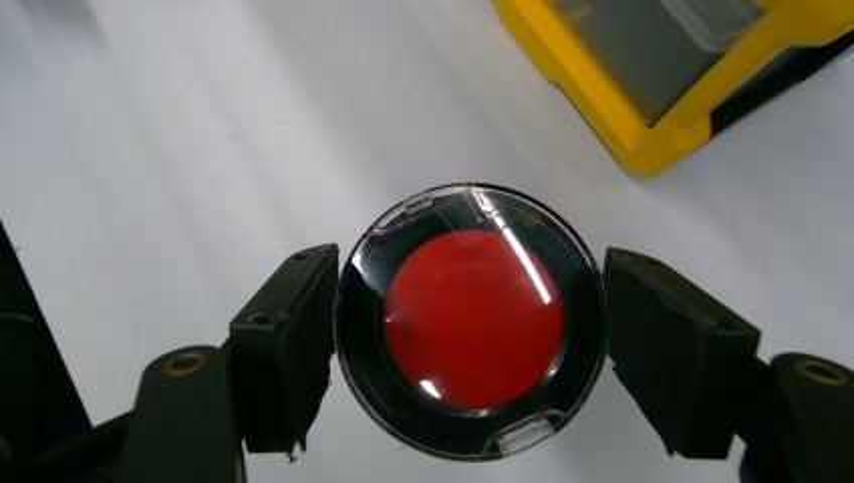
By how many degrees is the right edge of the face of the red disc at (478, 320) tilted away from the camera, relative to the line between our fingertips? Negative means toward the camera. -2
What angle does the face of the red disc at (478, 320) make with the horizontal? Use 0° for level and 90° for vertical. 9 degrees
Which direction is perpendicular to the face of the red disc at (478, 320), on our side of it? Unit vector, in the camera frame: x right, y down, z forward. (-0.02, -0.07, -1.00)
